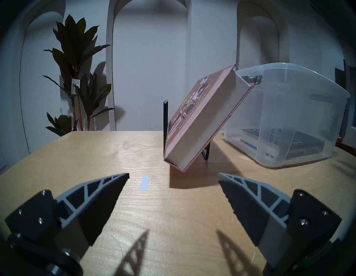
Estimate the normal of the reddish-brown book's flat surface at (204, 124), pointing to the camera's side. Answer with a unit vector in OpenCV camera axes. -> x=0.01, y=0.31, z=-0.95
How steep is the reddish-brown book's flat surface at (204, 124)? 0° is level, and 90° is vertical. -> 89 deg
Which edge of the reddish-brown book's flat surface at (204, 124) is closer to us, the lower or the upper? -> upper
